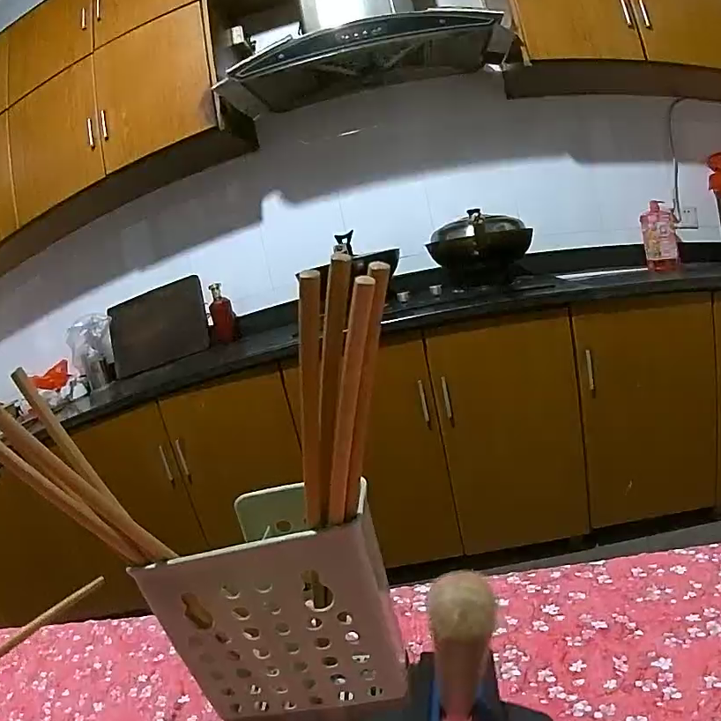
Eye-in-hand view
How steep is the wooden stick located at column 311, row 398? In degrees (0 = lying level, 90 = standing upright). 64°.
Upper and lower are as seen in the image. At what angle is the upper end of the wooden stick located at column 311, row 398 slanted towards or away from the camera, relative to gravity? 24° towards.
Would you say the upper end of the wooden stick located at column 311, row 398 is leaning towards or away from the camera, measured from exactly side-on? Towards.
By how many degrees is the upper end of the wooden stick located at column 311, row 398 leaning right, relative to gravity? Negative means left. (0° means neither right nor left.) 12
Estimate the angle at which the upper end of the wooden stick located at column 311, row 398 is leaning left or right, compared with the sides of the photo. 0°.
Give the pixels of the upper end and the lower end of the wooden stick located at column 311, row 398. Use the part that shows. column 313, row 270 and column 314, row 528
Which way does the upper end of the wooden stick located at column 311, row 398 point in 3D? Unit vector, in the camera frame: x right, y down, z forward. x=0.05, y=-0.86, z=-0.50
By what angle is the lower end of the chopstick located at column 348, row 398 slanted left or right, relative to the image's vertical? 8° left.
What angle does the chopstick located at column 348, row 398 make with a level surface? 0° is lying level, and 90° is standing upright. 60°.
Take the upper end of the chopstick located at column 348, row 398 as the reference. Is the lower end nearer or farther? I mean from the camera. Farther.
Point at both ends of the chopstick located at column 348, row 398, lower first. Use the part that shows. column 334, row 522 and column 367, row 275
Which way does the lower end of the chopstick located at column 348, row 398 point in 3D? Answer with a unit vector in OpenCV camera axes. x=-0.12, y=0.84, z=0.52
